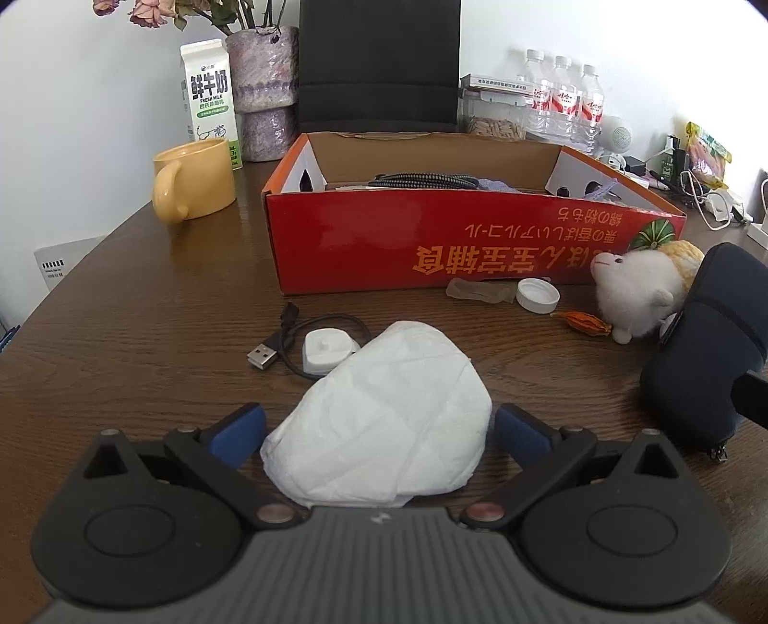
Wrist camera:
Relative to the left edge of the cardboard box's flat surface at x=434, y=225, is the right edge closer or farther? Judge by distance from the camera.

farther

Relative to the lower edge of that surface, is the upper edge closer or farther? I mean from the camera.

closer

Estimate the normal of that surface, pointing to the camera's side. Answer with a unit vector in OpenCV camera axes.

(0.10, 0.65, -0.76)

